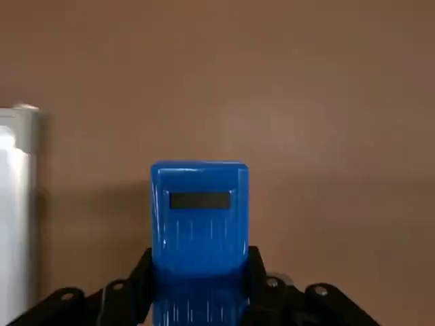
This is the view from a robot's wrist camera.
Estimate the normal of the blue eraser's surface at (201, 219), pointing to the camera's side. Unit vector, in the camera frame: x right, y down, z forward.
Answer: [0.05, 0.03, -1.00]
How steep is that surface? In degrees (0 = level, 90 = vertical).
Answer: 2°
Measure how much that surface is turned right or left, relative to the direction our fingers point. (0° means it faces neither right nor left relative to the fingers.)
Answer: 3° right
